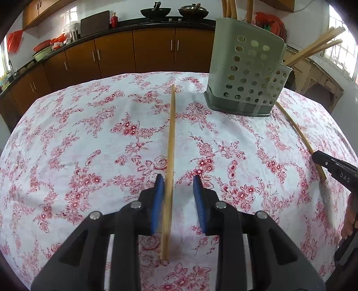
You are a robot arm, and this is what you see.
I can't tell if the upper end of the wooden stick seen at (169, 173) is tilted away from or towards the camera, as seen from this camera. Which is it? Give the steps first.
Ends: upper (175, 84); lower (165, 260)
Axis, lower to upper (right, down, forward): (0.01, -0.76, 0.65)
Result: away
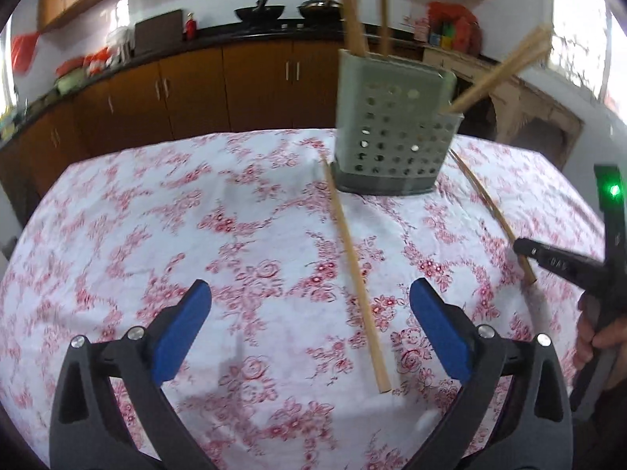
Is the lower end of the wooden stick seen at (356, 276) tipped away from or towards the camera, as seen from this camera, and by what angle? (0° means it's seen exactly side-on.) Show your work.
Ends: lower (385, 392); upper (322, 159)
Axis, upper to lower (right, down, forward): (0.13, 0.76, -0.64)
Result: 37 degrees towards
